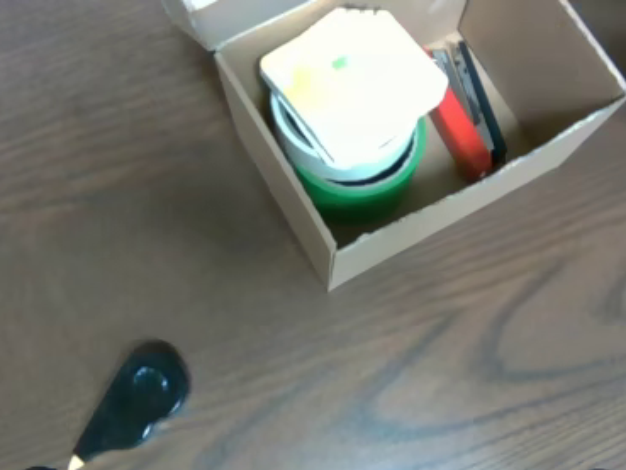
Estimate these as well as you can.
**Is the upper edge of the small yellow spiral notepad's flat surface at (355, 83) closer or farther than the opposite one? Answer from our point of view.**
farther

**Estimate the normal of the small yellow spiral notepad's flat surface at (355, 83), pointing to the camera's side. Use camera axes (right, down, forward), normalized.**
[-0.08, -0.35, -0.93]

